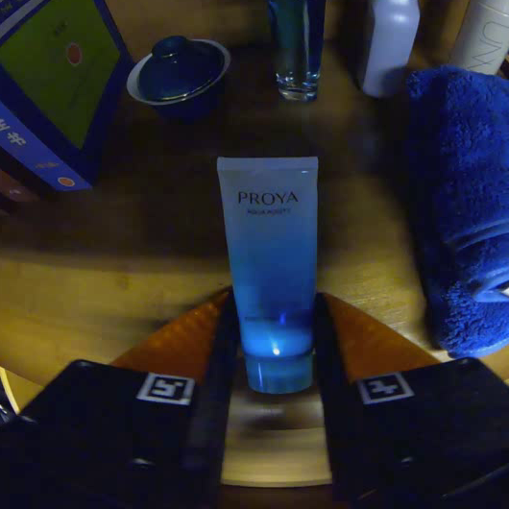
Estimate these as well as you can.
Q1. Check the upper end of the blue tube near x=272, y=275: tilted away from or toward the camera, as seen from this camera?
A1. toward

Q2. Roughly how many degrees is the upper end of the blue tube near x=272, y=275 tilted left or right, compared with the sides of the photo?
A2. 2° left

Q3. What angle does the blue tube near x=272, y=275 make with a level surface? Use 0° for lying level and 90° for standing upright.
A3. 36°

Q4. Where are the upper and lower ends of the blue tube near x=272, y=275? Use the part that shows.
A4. x=269, y=155 and x=276, y=394

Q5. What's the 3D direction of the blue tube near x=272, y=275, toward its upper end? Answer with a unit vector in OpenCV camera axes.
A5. [-0.04, -0.91, -0.42]

